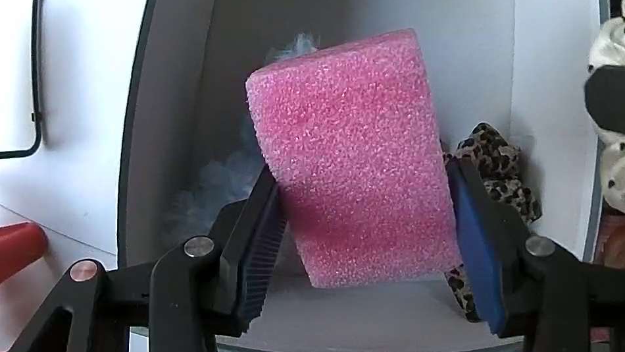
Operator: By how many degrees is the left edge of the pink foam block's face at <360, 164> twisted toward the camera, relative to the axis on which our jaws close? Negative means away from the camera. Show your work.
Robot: Normal (right, down, forward): (-0.18, 0.41, -0.89)
Line between the fingertips: (0.99, 0.02, -0.12)
Result: -3
